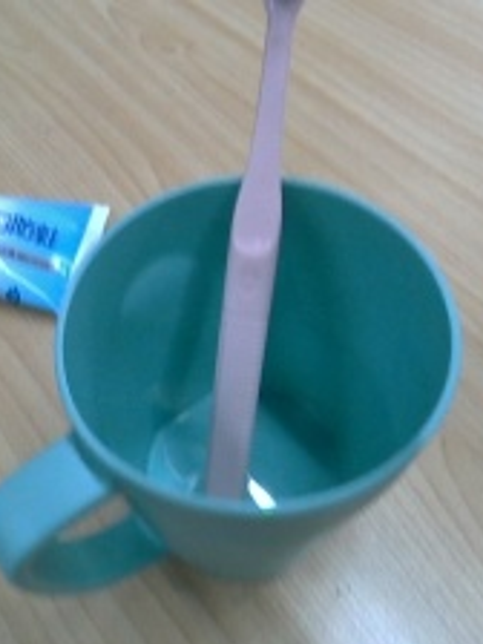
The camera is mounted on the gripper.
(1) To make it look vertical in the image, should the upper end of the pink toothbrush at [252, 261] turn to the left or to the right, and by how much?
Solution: turn it 7° to the left
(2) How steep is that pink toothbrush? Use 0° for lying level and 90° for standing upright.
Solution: 43°
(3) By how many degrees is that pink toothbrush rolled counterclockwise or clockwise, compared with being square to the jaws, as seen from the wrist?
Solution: 6° clockwise
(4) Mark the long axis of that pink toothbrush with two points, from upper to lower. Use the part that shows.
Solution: [284, 0] and [222, 496]
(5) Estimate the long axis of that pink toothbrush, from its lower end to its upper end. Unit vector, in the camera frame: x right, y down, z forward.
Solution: x=0.12, y=-0.98, z=-0.16
